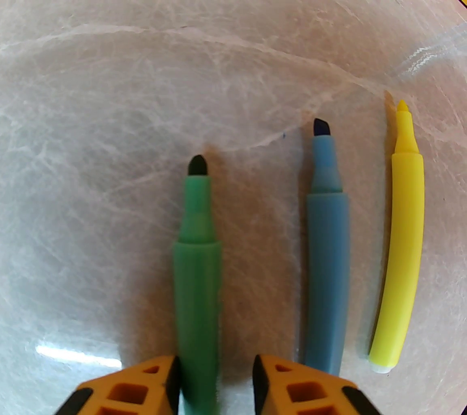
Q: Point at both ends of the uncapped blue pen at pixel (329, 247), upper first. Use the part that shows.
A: (317, 118) and (321, 375)
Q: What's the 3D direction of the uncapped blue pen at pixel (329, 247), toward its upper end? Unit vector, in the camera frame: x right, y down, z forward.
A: [-0.06, -1.00, 0.03]
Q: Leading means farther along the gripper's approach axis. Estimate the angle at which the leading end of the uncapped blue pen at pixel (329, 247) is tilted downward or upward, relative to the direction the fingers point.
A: 64° up.
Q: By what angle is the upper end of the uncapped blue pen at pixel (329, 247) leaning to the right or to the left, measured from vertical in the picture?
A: 1° left.
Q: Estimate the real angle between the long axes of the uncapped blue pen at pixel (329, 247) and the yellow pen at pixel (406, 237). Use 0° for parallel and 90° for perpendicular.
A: 7°.
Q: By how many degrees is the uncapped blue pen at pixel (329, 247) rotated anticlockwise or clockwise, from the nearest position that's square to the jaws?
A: 3° anticlockwise.
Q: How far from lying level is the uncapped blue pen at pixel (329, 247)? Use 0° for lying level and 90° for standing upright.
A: 3°.
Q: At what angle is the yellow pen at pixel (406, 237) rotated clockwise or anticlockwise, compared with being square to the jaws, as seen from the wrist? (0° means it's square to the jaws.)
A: 4° clockwise.
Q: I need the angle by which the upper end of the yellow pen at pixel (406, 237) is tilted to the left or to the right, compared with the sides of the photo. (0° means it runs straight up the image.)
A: 5° right.
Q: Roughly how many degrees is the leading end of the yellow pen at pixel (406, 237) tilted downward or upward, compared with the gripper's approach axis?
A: 65° up.
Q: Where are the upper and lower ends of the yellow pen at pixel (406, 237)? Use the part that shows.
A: (400, 100) and (378, 372)
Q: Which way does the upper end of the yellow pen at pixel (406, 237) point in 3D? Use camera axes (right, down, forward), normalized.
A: [0.05, -1.00, 0.02]
